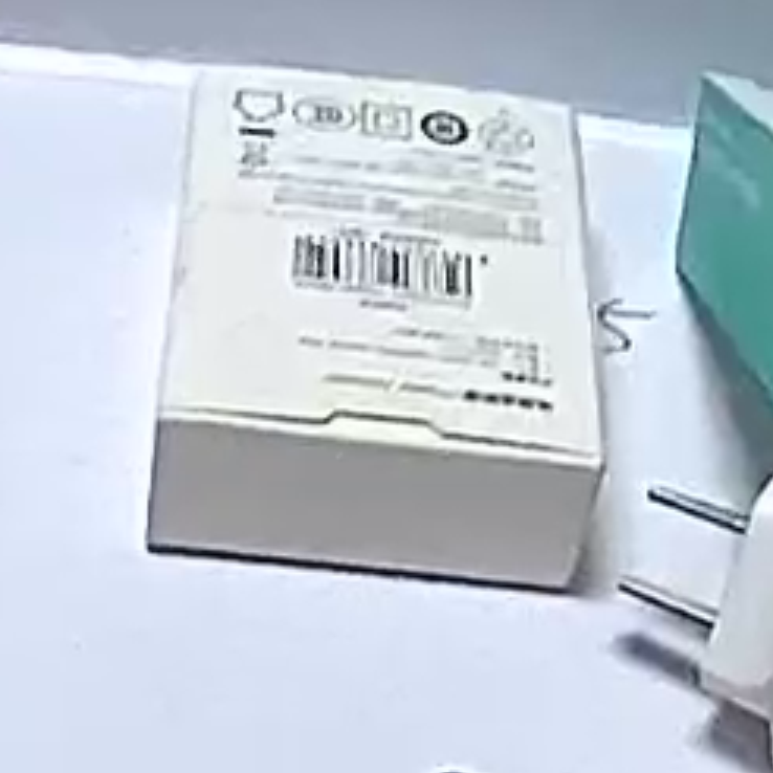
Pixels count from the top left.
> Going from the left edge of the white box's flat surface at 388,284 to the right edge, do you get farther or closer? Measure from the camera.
Farther
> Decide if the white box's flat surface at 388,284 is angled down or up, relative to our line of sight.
Up
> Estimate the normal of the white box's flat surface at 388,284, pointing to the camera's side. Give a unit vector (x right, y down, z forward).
(0.13, -0.72, -0.69)
